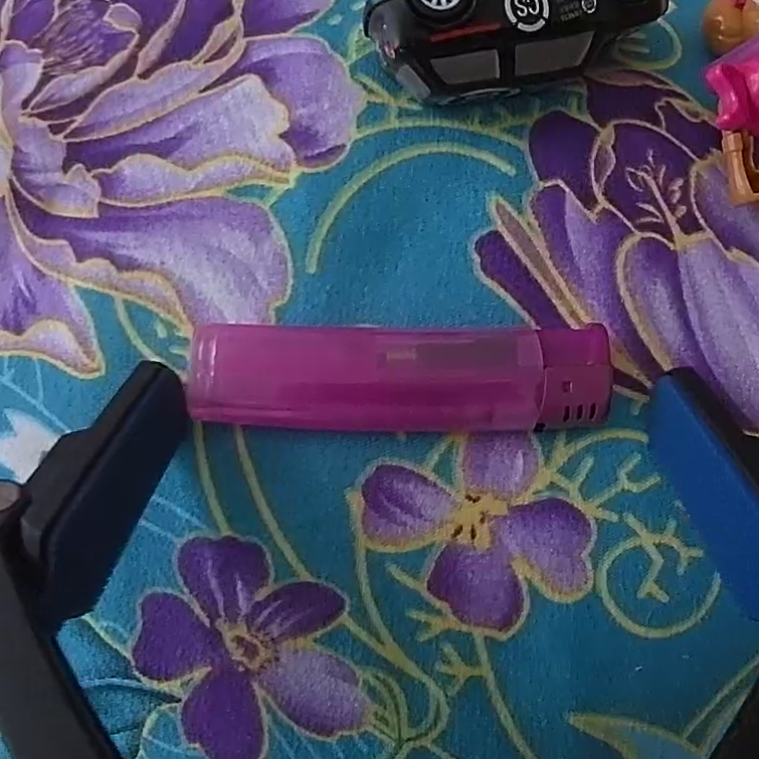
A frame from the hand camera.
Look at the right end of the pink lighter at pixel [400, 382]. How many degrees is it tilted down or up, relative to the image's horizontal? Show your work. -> Ends: right [614, 373]; left [186, 376]
Result: 0 degrees
